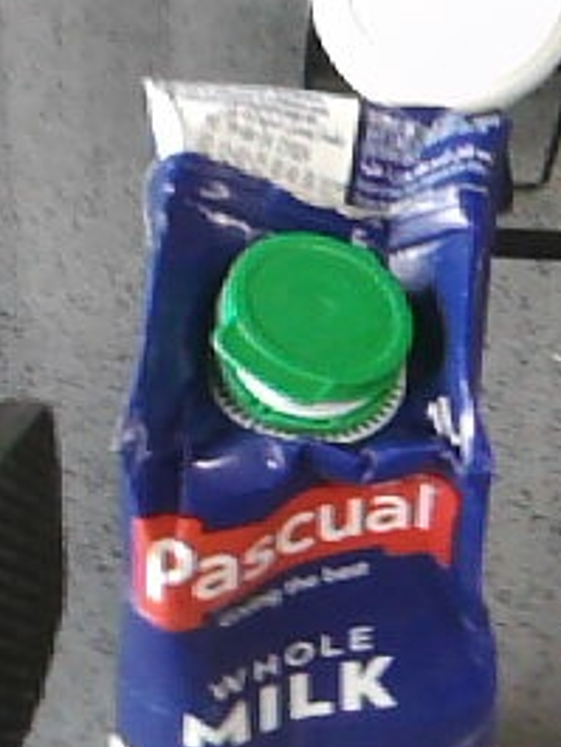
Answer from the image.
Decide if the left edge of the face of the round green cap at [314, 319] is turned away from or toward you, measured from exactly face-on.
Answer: toward me
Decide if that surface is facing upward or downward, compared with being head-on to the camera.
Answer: upward
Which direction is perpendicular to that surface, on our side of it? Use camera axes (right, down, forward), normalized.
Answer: x=0.25, y=-0.59, z=-0.77
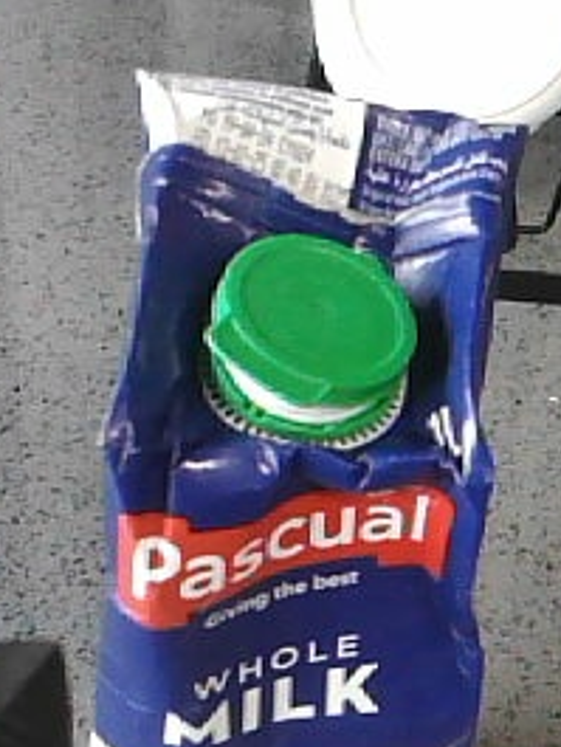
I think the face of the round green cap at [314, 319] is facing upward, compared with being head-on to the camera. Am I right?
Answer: yes
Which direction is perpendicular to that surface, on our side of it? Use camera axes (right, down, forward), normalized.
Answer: x=0.28, y=-0.60, z=-0.75
